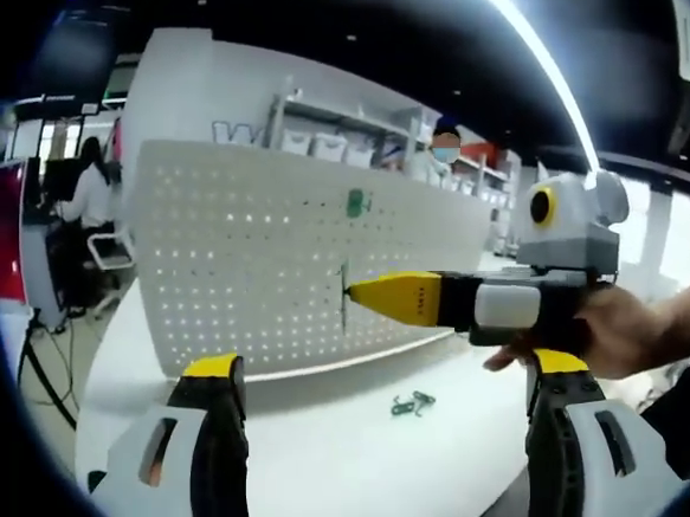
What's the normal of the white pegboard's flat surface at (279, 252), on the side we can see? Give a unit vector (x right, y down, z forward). (0.45, 0.32, -0.83)
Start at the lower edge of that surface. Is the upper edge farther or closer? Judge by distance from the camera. closer
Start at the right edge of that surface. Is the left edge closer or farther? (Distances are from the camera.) closer
